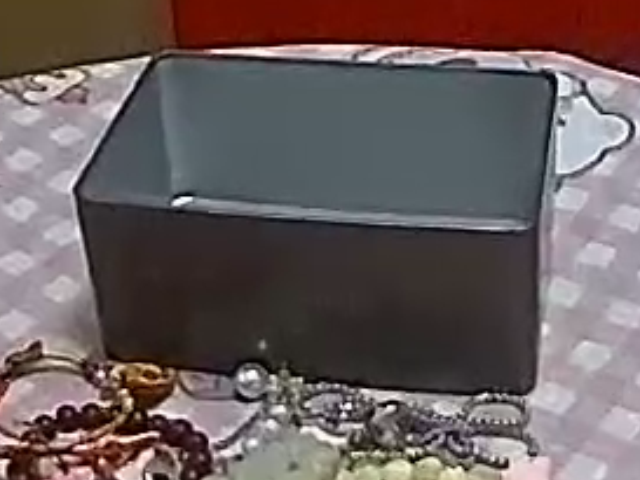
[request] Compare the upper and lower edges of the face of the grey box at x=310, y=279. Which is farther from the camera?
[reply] lower
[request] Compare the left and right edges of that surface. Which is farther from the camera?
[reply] left
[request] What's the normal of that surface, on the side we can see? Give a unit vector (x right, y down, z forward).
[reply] (-0.20, 0.59, -0.79)
